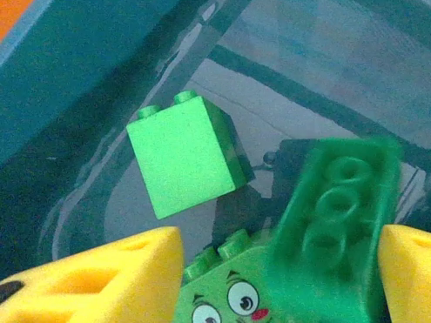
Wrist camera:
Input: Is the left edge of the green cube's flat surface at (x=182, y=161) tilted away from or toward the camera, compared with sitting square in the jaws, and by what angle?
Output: 4 degrees away.
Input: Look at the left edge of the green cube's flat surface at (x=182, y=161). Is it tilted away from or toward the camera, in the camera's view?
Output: Away.
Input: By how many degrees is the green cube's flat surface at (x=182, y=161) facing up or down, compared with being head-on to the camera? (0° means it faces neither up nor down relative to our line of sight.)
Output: 0 degrees.
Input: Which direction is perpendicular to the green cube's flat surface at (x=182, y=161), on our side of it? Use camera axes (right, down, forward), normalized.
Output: x=-0.25, y=0.01, z=-0.97
